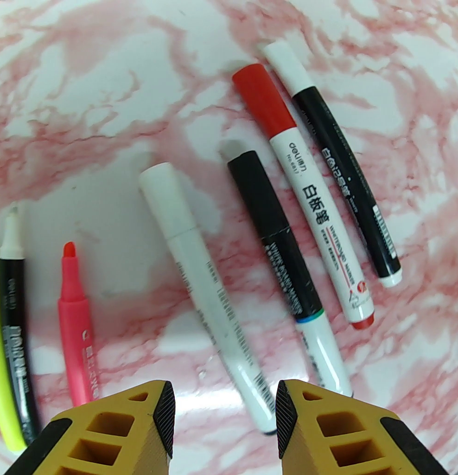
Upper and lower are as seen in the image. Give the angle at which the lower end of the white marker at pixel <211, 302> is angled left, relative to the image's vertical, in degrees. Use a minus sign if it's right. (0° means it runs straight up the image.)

-25

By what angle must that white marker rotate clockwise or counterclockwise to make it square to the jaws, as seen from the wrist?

Turn it clockwise by 27°.

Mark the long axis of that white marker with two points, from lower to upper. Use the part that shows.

<275, 432> and <151, 166>

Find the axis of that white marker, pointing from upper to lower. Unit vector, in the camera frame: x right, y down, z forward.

x=0.41, y=0.91, z=0.02

